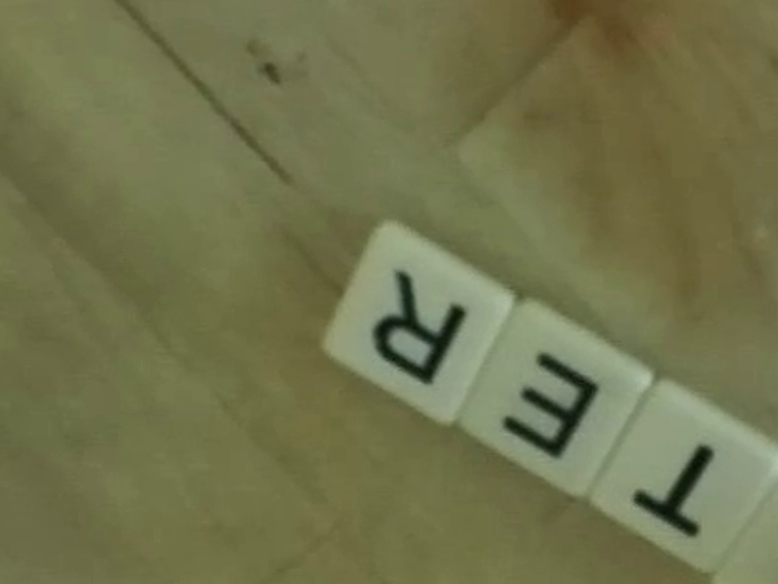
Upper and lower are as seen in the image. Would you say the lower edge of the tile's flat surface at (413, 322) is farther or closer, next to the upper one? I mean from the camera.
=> farther
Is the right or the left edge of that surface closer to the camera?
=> the right edge
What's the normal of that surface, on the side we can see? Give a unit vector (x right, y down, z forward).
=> (-0.37, 0.22, -0.90)
